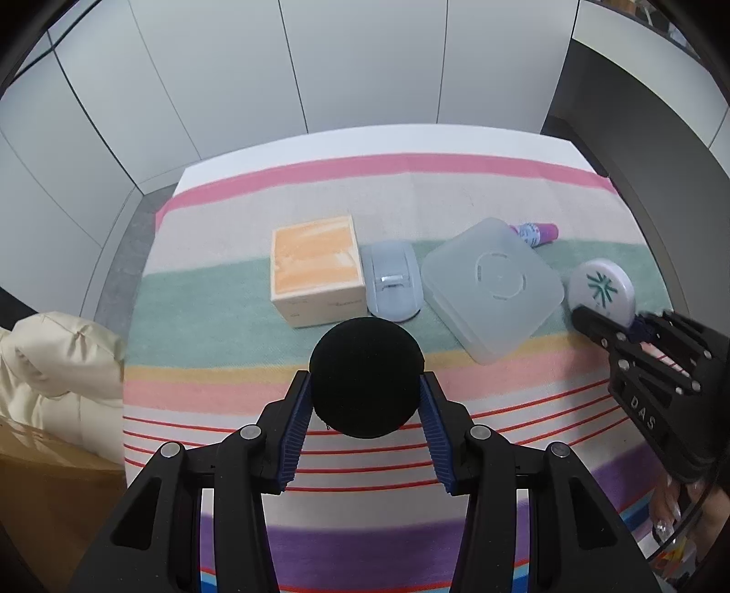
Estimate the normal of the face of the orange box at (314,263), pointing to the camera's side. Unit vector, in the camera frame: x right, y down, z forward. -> (-0.04, -0.42, -0.91)
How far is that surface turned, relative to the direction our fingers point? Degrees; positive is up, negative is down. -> 38
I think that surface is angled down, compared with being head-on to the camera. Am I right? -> no
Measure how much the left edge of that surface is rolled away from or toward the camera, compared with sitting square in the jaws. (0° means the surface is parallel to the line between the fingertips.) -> 4 degrees away
